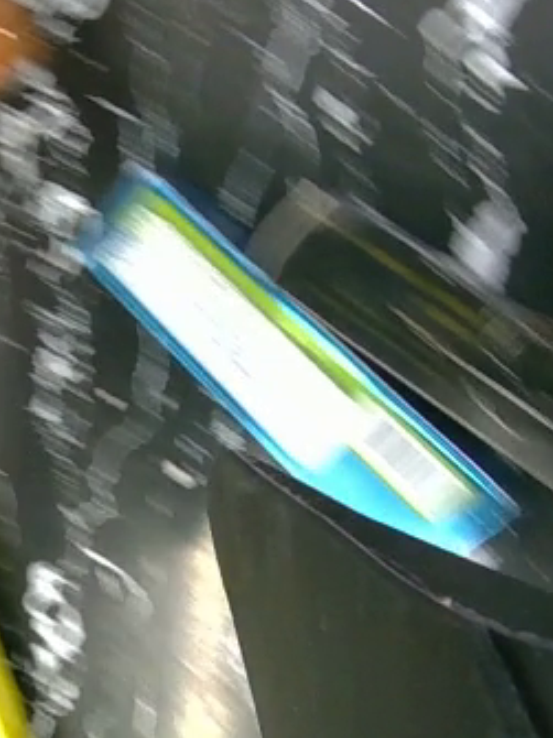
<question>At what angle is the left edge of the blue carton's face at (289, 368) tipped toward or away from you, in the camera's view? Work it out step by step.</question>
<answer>Normal (right, down, forward): [-0.29, -0.03, -0.96]
Result: 16° away</answer>
